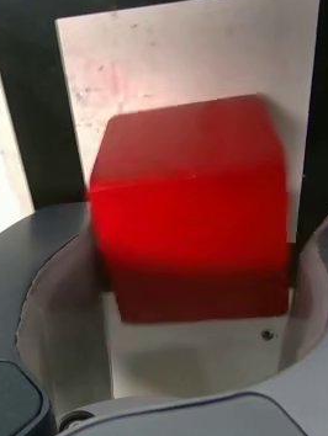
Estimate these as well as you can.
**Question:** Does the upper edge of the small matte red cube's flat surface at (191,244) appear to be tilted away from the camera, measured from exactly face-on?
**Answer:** Nope

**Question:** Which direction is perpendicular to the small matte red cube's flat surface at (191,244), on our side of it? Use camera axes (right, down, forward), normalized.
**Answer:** (-0.02, 0.47, -0.88)

